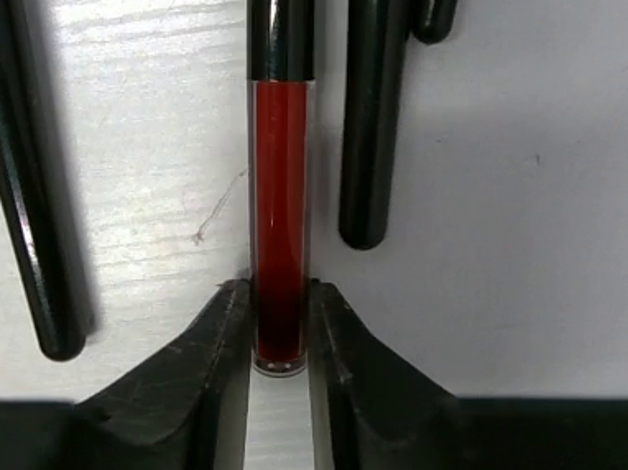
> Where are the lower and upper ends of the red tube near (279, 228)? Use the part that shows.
(282, 375) and (277, 82)
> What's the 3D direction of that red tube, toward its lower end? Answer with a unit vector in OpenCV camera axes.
x=0.00, y=0.94, z=0.33
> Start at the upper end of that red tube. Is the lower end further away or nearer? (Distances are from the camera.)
further away
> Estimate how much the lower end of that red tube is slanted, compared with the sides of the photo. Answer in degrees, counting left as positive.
-1
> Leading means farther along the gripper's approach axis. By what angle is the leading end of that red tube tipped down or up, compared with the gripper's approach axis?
58 deg up
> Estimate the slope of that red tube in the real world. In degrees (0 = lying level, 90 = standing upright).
0 deg
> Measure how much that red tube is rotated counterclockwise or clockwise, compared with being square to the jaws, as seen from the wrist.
0 deg
